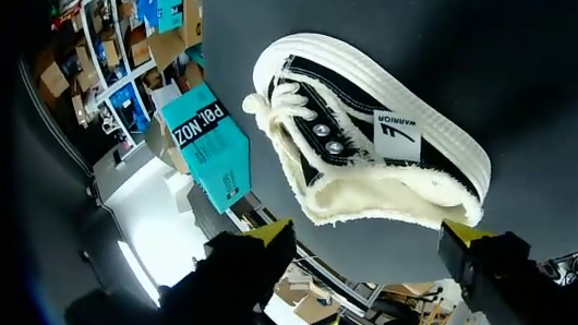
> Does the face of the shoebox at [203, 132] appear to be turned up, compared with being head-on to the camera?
yes
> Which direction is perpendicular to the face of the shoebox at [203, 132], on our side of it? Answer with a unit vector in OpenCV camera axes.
(0.17, -0.43, -0.89)
